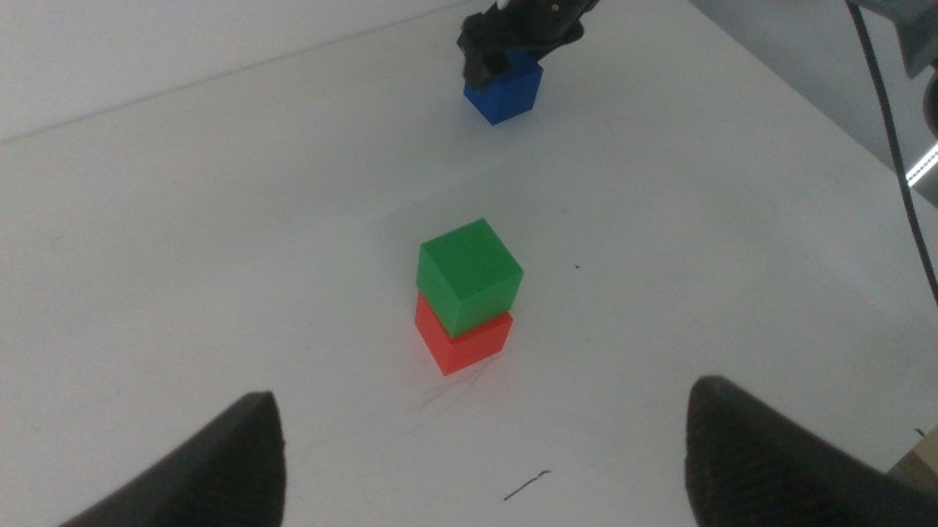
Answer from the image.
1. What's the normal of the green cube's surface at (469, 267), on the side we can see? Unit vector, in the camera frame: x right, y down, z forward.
[0.09, -0.49, -0.87]
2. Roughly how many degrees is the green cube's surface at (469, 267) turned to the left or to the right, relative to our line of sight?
right by 6°
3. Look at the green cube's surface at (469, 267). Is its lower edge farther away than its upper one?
nope
